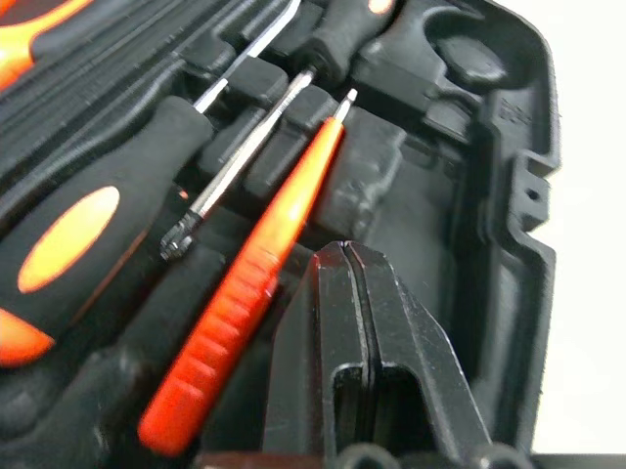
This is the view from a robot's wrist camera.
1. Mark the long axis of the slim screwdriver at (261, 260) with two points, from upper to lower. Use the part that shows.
(356, 90) and (157, 451)
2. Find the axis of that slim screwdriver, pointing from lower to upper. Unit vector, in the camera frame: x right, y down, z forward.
x=0.39, y=-0.79, z=0.46
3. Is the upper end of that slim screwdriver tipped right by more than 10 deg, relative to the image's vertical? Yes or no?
Yes.
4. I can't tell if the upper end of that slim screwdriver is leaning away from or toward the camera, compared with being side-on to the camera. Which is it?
Away.
